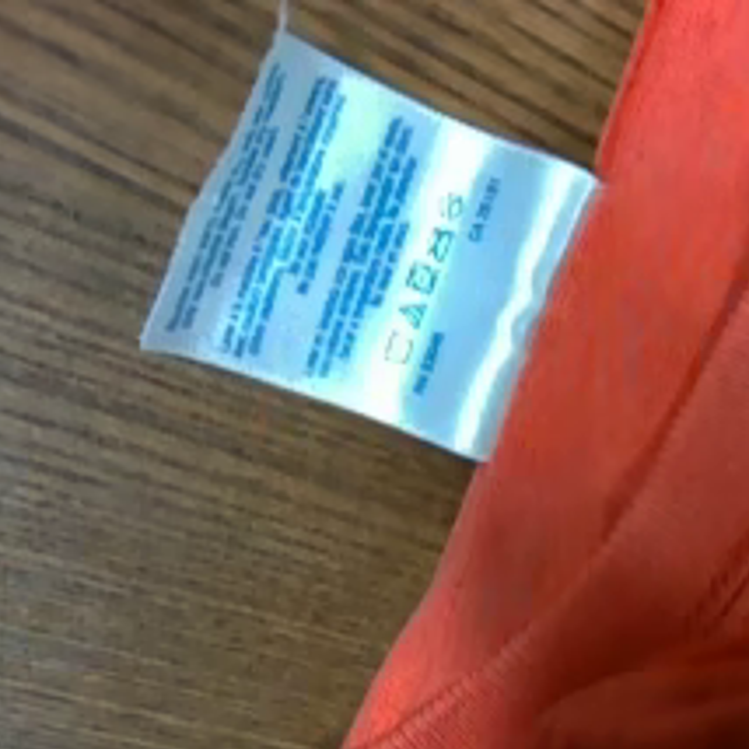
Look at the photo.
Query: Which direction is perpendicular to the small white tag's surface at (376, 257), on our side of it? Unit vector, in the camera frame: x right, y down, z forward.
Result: [0.08, 0.13, -0.99]
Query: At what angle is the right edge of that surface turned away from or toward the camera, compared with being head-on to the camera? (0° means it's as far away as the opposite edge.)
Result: Away by 5°
